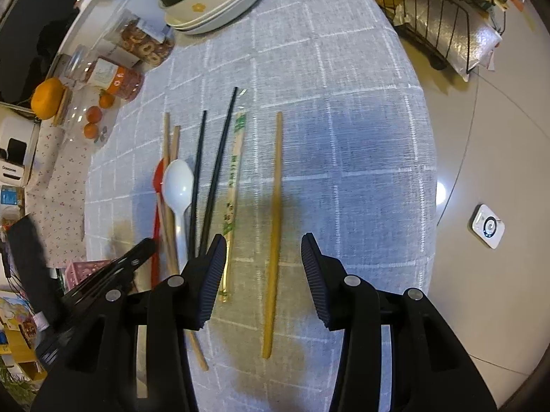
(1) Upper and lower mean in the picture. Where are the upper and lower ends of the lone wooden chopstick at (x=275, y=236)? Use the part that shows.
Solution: (x=280, y=111) and (x=266, y=359)
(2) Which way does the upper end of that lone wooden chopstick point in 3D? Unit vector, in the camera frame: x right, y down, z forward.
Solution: x=0.05, y=-1.00, z=0.01
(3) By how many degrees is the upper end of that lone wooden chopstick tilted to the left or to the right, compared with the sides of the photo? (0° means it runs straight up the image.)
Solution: To the right by 3°
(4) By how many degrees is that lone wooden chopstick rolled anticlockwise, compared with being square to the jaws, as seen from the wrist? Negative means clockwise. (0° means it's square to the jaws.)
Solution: -3
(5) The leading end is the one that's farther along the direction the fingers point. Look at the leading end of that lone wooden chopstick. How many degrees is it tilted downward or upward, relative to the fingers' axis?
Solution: Upward by 70°
